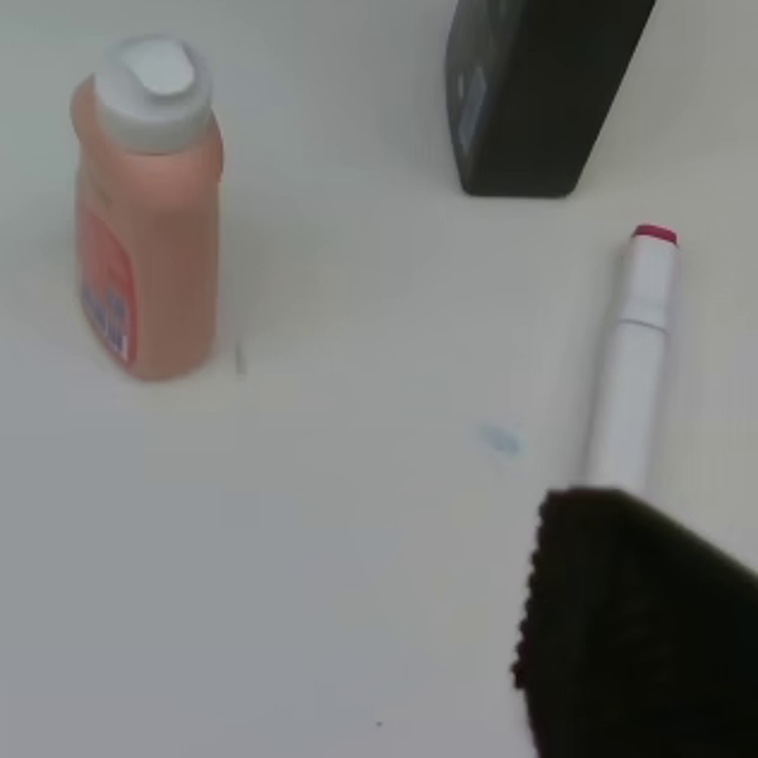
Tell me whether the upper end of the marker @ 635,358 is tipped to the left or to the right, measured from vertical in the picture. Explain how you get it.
Ends: upper 656,226; lower 614,491
Result: To the right.
